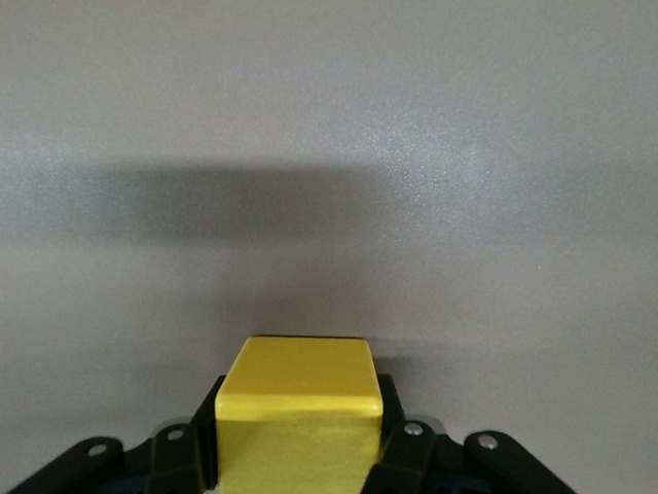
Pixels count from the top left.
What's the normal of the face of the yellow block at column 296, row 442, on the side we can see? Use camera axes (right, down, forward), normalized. (0.01, 0.18, -0.98)
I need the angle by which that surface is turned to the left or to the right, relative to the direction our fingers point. 0°
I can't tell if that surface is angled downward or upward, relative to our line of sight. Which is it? down
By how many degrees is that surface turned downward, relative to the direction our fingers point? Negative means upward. 4
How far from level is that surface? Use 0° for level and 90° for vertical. 2°
